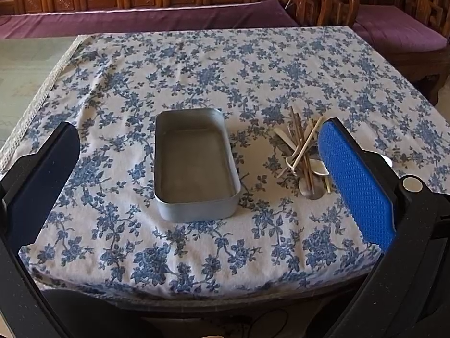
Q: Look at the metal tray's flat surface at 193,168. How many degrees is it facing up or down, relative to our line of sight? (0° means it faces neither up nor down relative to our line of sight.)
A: 39° up
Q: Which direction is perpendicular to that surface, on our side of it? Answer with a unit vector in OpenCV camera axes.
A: (0.03, -0.63, -0.78)
